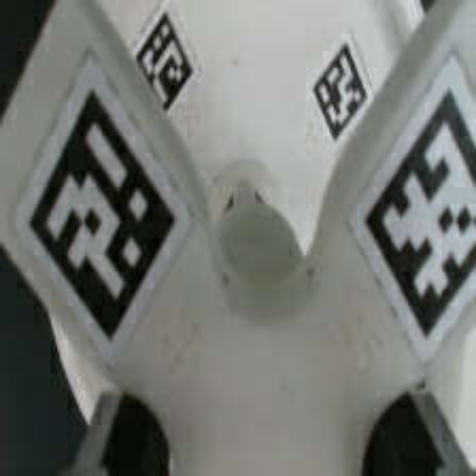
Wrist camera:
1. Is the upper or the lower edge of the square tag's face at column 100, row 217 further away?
The lower edge.
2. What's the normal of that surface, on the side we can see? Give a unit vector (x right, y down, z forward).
(0.04, 0.32, -0.95)
